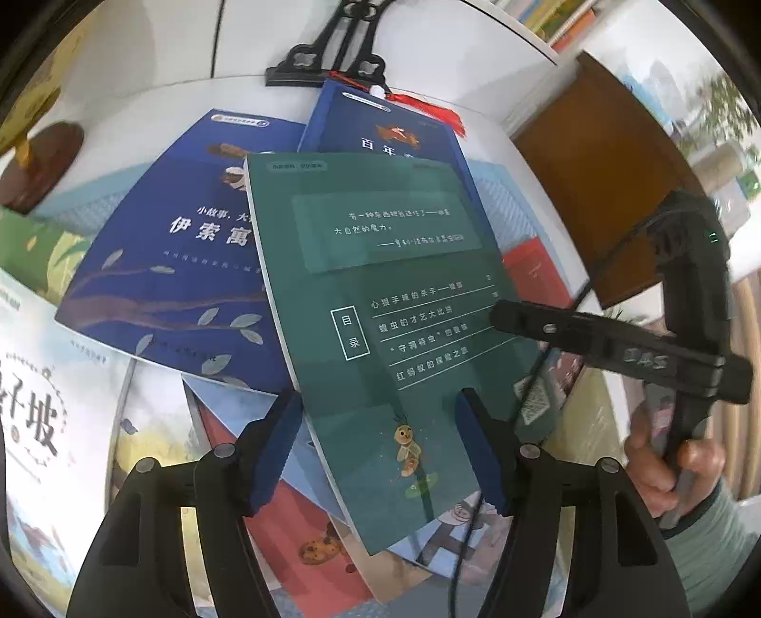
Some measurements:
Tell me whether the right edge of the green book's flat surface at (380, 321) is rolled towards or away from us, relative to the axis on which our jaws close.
Away
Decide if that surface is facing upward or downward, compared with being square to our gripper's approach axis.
Up
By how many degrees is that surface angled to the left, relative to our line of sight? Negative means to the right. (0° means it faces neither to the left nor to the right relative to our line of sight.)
-25
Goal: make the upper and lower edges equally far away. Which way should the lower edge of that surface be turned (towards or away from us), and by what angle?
Turn it 19 degrees away from us
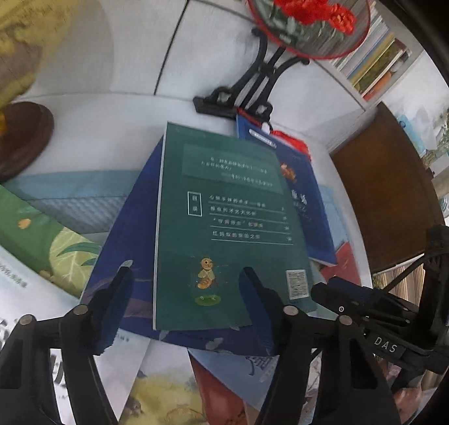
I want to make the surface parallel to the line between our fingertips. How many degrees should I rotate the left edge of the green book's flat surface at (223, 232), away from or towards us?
Turn it 14 degrees away from us
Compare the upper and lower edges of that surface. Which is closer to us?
Lower
